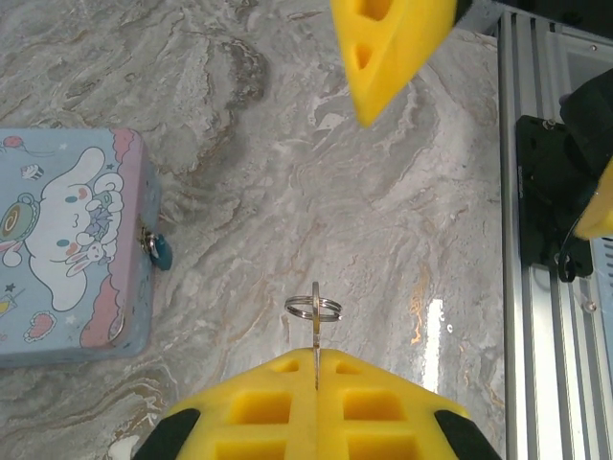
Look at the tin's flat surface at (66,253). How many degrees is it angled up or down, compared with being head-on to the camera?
22° up.
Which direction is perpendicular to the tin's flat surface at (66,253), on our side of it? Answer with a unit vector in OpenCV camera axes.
[0.11, -0.39, -0.91]
